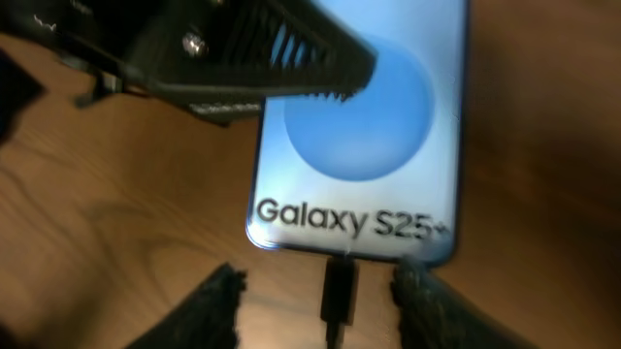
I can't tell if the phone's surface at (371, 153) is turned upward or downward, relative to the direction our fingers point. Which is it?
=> Up.
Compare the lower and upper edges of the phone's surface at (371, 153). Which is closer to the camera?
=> Lower.
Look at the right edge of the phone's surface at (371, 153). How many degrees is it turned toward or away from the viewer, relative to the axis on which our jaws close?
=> Toward by 13°.
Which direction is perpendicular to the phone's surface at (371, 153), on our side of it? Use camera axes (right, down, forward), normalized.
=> [-0.22, -0.14, -0.97]
